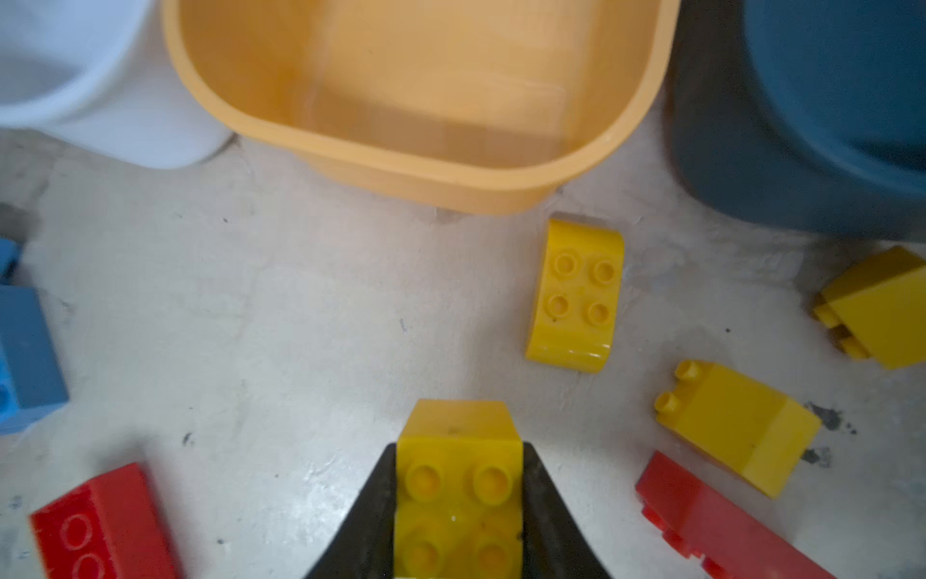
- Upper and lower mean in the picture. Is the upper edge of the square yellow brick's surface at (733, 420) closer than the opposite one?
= no
